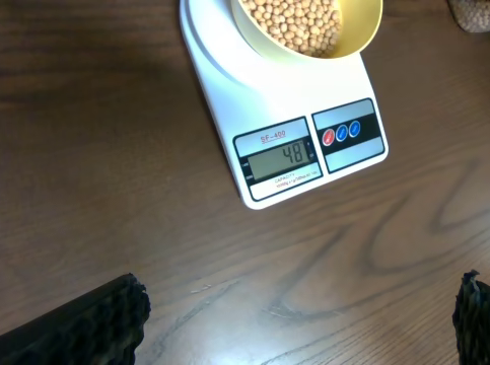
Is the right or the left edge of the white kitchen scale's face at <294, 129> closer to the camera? the left edge
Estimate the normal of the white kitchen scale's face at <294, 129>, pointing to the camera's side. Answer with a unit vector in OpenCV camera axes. [0.25, -0.01, -0.97]
